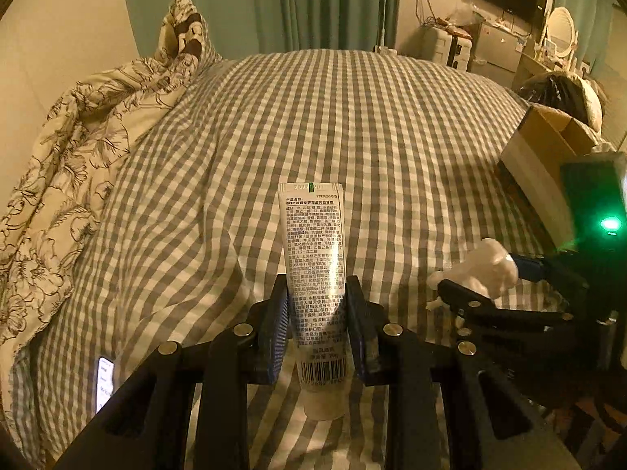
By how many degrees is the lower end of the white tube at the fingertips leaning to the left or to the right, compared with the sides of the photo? 4 deg to the right.
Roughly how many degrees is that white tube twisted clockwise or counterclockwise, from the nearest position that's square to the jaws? 5 deg counterclockwise.
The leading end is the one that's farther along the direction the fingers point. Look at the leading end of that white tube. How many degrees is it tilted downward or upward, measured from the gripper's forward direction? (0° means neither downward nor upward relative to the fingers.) 64 deg upward.
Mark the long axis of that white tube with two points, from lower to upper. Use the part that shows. (x=326, y=420) and (x=309, y=181)
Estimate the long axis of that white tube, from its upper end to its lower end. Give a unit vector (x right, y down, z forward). [0.07, 0.99, -0.12]
